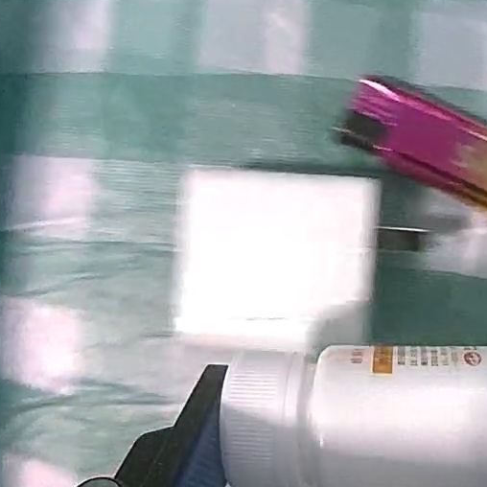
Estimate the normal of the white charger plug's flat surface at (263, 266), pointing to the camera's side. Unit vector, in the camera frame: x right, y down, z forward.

(-0.25, -0.02, -0.97)

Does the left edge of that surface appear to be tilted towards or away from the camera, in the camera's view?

Away.

